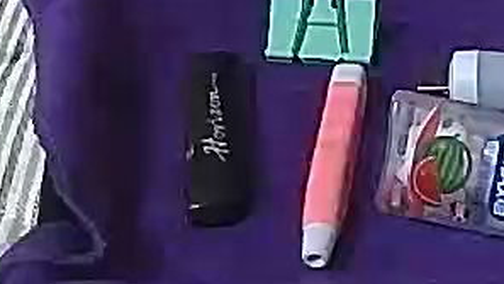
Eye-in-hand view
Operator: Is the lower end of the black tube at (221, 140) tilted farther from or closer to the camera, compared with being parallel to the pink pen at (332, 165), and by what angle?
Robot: closer to the camera by 5 degrees
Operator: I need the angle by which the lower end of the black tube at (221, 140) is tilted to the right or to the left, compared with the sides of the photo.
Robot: to the left by 1 degree
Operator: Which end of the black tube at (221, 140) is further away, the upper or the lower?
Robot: the upper end
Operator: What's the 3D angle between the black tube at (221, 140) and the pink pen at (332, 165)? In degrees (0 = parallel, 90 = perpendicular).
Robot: 12 degrees
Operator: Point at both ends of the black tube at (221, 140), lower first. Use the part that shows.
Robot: (220, 227) and (222, 53)
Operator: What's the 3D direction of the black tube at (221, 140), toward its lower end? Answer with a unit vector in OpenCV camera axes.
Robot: [0.01, 0.70, -0.72]
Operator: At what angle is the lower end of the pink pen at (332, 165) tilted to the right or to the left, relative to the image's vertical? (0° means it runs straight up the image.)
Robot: to the left by 10 degrees
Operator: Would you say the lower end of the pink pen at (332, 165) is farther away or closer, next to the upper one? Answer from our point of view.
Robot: closer
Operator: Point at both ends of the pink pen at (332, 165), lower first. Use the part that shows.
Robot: (314, 266) and (352, 63)
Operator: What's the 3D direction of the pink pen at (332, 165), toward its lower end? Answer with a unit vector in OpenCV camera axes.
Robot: [-0.18, 0.73, -0.66]
